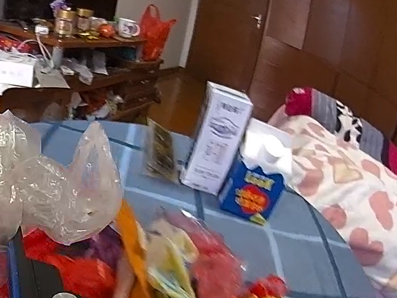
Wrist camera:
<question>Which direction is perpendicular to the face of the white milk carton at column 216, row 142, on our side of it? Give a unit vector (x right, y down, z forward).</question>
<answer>x=0.05, y=0.42, z=-0.90</answer>
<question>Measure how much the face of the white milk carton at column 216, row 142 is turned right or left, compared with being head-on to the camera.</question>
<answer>right by 6 deg</answer>
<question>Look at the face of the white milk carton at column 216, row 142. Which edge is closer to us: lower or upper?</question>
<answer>upper</answer>
